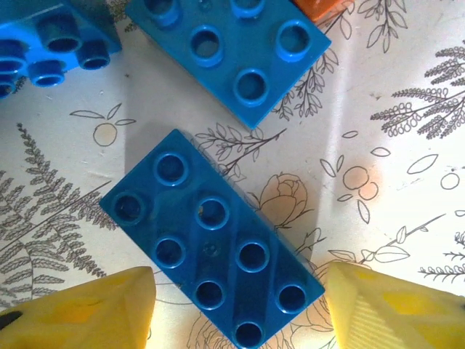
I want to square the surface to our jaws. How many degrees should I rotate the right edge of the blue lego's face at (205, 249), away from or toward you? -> turn it 3° toward me
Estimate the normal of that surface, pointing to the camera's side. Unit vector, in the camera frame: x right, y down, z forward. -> [0.03, 0.04, -1.00]
